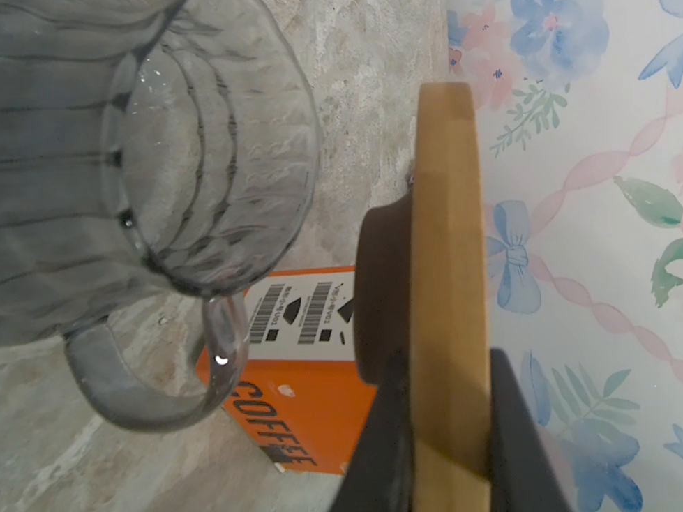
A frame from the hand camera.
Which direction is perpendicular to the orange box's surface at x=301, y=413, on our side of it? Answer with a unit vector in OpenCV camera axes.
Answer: x=-0.29, y=0.76, z=-0.58
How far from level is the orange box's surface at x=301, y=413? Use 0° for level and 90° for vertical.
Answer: 85°.
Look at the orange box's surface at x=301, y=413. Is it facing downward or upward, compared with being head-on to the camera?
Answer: Down.
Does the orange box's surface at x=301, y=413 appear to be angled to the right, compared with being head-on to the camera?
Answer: Nope.
